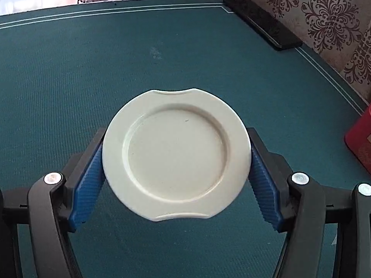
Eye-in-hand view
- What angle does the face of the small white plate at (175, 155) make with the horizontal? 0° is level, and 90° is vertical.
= 13 degrees.
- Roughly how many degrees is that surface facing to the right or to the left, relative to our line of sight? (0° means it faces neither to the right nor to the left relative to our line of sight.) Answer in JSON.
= {"direction": "right", "degrees": 3}
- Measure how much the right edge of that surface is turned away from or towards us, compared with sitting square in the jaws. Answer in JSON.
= {"direction": "away", "degrees": 3}
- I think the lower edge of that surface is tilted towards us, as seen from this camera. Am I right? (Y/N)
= Y
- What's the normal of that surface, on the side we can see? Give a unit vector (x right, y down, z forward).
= [0.09, -0.37, -0.92]
